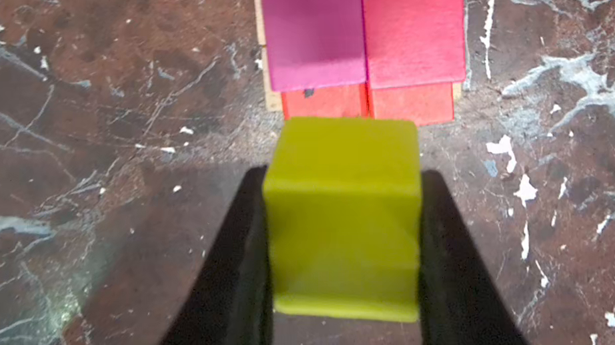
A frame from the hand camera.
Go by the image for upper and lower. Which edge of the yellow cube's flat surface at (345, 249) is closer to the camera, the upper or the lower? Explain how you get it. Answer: Normal (right, down, forward): x=-0.19, y=0.58, z=-0.79
Result: Upper.
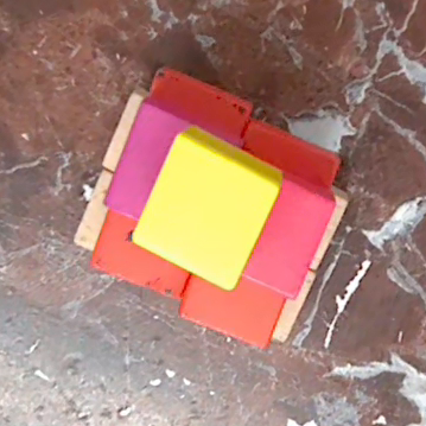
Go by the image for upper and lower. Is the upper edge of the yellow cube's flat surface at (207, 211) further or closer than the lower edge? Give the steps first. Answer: Normal (right, down, forward): x=-0.11, y=0.22, z=-0.97
Result: Closer.
